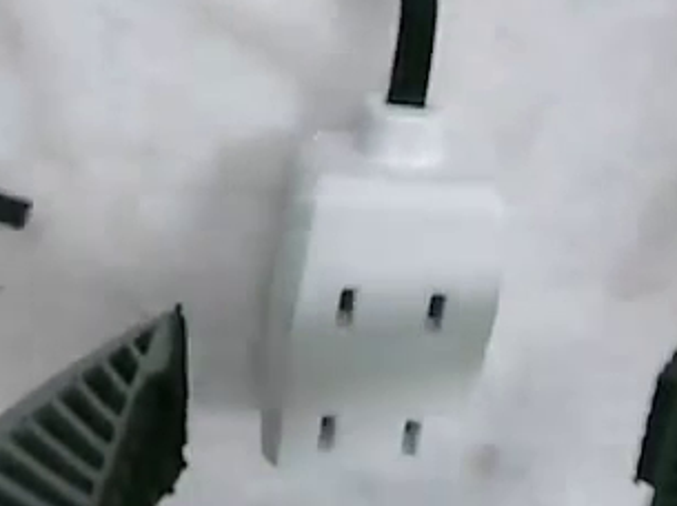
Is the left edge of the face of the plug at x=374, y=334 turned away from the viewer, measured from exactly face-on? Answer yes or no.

No.

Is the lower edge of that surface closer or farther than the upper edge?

Farther.

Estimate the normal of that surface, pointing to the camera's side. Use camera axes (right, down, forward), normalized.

[0.14, 0.51, -0.85]

